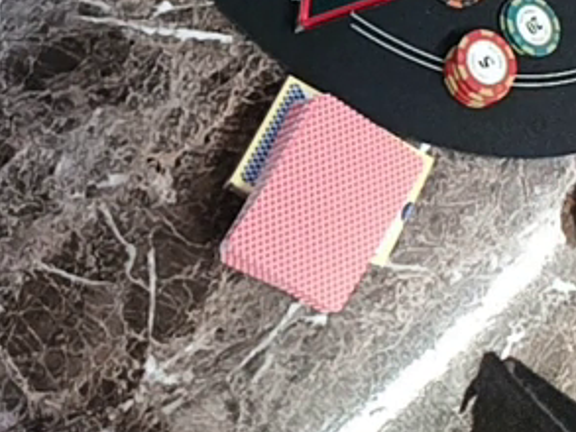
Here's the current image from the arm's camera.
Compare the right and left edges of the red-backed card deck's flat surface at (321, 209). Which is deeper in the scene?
Right
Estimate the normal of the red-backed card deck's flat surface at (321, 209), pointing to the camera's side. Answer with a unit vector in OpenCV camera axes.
x=0.18, y=-0.04, z=-0.98
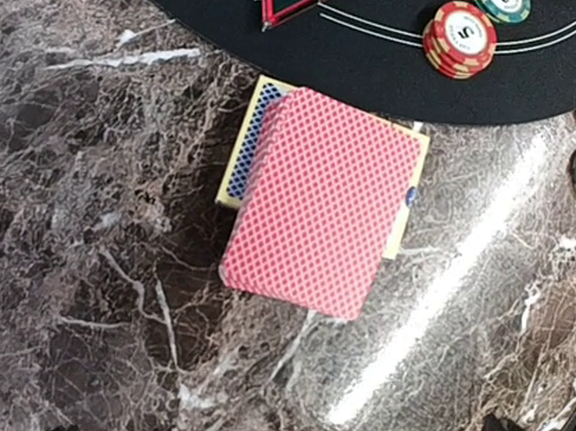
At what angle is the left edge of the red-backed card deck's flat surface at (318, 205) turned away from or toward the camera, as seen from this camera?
Toward by 10°
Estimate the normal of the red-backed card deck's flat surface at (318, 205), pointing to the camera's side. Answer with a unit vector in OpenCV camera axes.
x=0.11, y=-0.03, z=-0.99
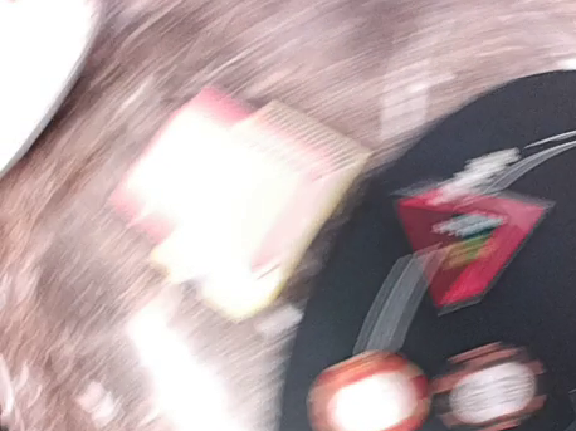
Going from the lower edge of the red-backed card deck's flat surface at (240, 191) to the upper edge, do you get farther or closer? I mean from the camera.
Farther
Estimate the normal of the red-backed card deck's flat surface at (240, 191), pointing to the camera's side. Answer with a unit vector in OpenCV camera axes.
x=-0.06, y=-0.10, z=-0.99
